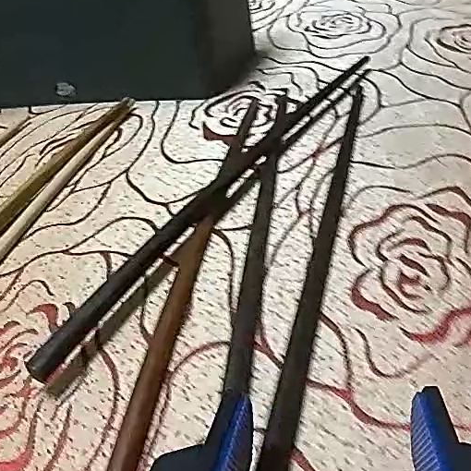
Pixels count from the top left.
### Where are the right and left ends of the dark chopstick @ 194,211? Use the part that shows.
370,59 and 30,374

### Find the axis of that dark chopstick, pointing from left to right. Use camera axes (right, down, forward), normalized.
x=0.54, y=-0.56, z=0.63

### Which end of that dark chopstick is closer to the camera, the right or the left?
The left end.

